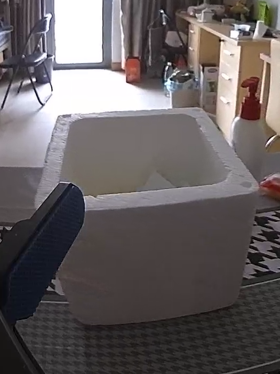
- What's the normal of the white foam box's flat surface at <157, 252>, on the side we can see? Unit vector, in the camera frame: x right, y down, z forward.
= x=0.12, y=0.58, z=-0.81
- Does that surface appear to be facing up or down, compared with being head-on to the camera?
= Down.
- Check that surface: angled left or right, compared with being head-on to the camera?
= Right.
